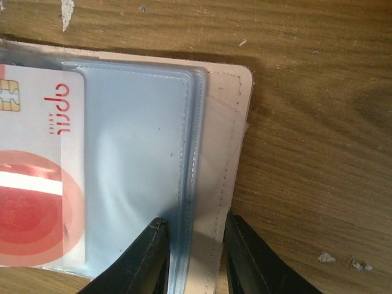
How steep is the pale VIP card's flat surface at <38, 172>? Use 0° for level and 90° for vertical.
14°.

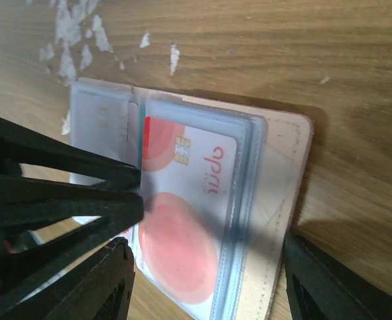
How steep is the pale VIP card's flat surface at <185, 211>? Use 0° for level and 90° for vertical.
0°.

